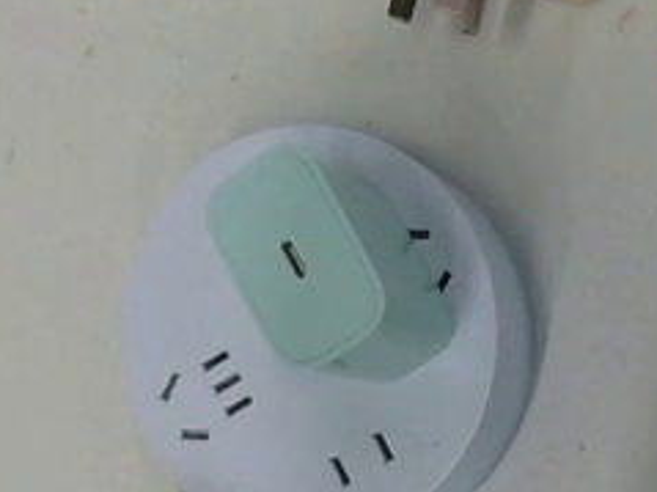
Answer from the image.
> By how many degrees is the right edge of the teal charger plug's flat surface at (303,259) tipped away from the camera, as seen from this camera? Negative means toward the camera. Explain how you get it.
Normal (right, down, forward): [-0.42, -0.17, -0.89]
Result: -27
